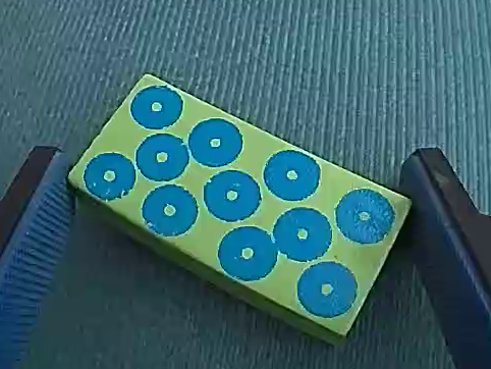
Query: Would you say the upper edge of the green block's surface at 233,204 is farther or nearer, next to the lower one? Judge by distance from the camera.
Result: Farther.
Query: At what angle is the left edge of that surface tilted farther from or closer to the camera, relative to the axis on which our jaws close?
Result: 7° farther from the camera.
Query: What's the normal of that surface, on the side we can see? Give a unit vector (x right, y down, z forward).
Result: (-0.10, -0.41, -0.91)
